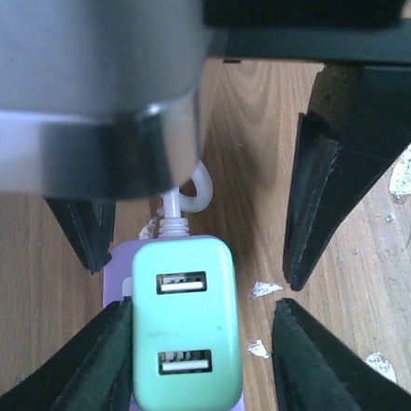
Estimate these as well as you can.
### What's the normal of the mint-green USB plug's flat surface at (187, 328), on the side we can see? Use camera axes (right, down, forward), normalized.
[-0.03, -0.26, -0.96]

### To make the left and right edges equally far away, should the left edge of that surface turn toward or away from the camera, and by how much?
turn it toward the camera by 4°

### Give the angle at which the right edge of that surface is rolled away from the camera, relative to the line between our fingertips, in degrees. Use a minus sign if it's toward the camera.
-2

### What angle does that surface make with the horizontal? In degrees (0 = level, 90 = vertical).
4°

